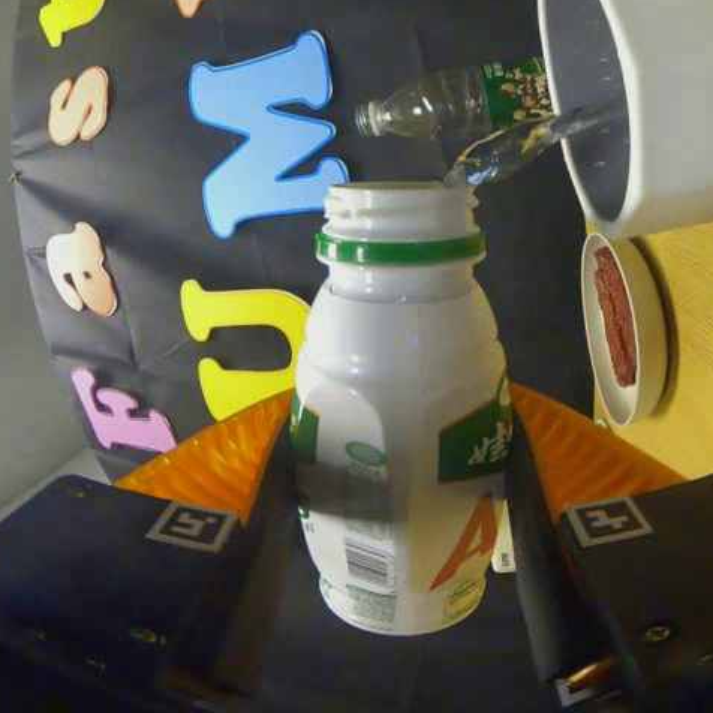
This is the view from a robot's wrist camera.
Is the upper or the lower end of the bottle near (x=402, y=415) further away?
lower
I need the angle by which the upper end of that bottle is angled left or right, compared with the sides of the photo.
0°
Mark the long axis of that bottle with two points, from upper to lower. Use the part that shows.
(x=402, y=183) and (x=404, y=634)
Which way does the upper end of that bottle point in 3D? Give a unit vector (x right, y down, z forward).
x=-0.01, y=-0.96, z=-0.27
